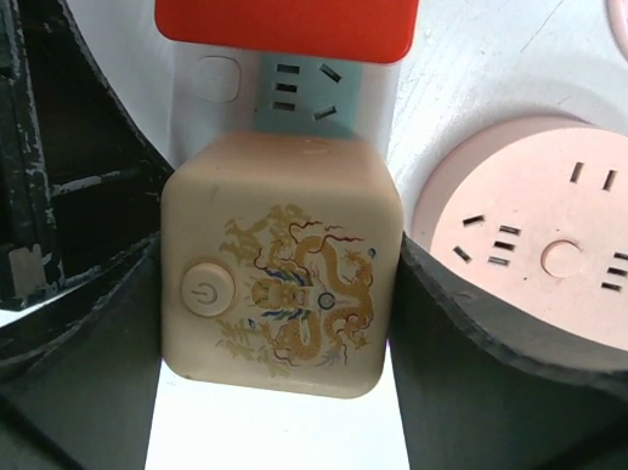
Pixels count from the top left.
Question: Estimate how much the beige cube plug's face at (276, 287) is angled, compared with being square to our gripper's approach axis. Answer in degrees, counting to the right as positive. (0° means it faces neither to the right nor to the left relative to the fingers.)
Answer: -4

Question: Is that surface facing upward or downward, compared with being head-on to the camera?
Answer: down

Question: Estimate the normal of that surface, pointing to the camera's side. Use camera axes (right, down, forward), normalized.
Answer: (-0.01, 0.31, -0.95)

